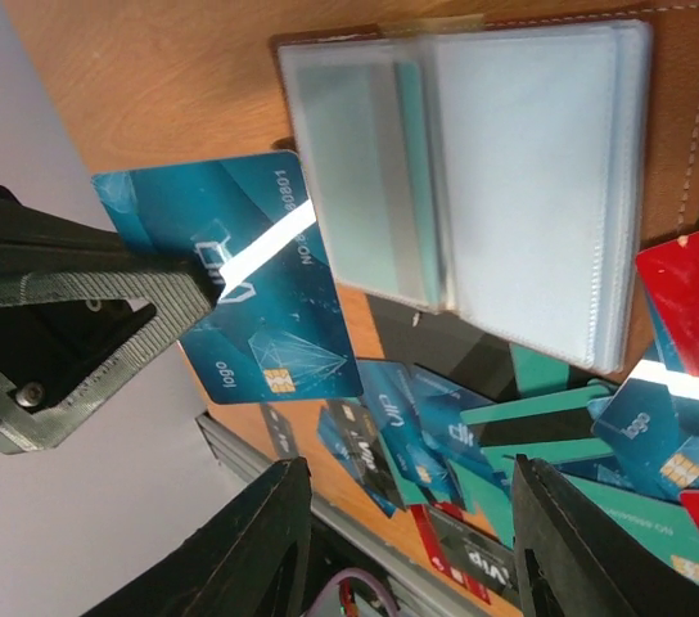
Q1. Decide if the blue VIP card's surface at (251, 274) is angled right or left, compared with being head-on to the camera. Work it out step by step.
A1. Normal (right, down, forward): x=-0.16, y=0.60, z=-0.78
Result: Left.

